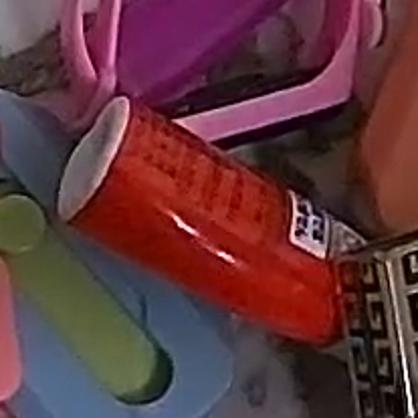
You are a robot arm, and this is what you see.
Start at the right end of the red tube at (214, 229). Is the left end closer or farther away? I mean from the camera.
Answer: closer
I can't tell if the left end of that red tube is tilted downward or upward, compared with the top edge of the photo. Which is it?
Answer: upward
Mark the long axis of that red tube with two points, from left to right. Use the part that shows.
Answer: (73, 153) and (354, 305)
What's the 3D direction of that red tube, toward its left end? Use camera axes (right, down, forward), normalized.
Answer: (-0.84, -0.45, -0.29)
